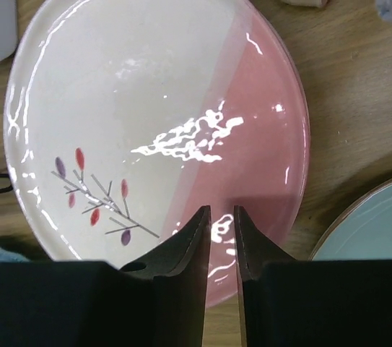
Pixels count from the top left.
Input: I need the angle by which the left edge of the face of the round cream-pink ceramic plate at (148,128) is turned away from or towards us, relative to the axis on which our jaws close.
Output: Away from us by 15°
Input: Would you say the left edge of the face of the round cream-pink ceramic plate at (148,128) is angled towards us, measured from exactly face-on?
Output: No
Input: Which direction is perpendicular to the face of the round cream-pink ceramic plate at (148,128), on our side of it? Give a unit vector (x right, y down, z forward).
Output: x=-0.38, y=0.16, z=-0.91
